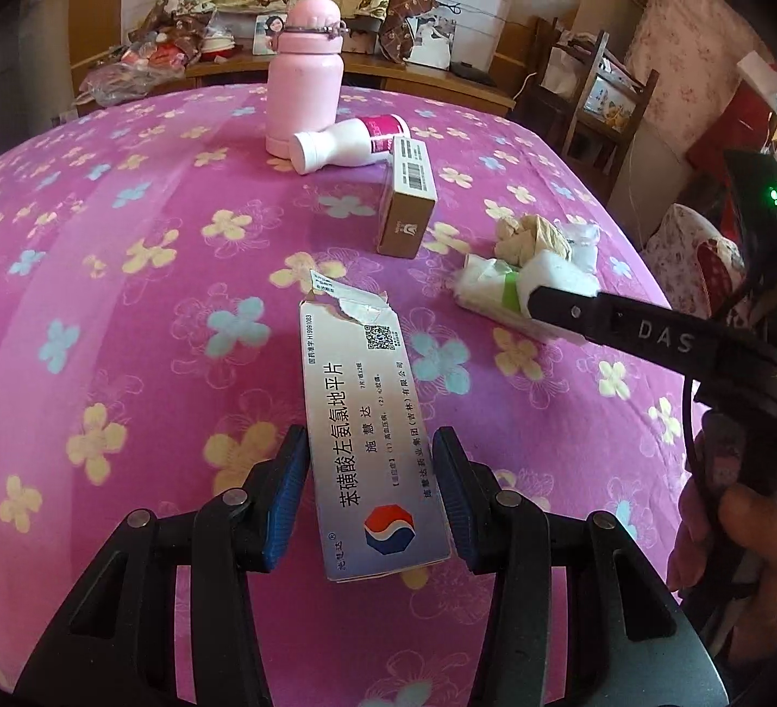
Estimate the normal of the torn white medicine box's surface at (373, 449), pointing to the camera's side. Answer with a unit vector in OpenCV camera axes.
[0.28, -0.54, -0.79]

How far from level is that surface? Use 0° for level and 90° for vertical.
5 degrees

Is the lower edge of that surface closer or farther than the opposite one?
Closer

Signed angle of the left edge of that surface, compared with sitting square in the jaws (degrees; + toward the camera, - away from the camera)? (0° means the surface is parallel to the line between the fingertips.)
13

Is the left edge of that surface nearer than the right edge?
Yep

